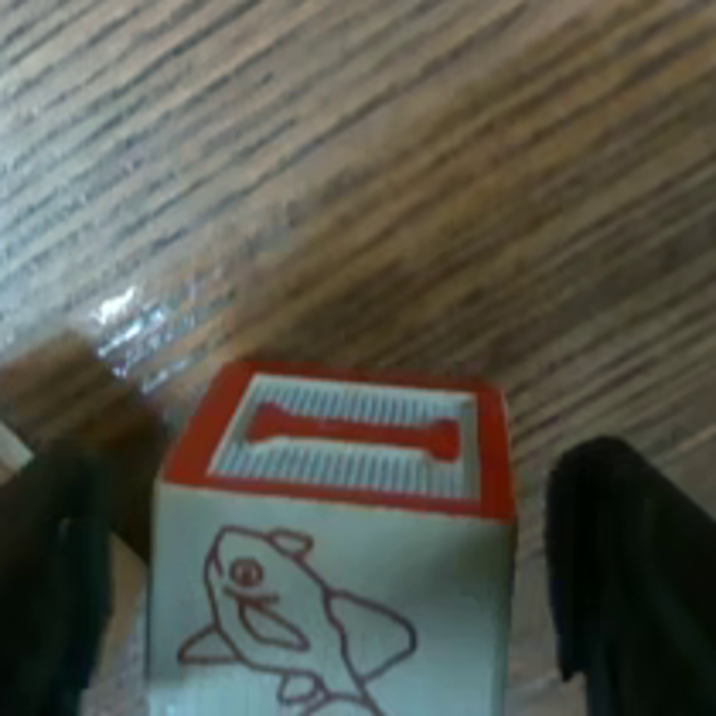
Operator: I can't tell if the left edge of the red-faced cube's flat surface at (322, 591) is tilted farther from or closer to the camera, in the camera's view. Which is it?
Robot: Farther from the camera
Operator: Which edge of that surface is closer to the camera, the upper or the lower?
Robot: The upper edge
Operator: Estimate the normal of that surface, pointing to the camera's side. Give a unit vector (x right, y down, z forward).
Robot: x=-0.12, y=0.34, z=-0.93
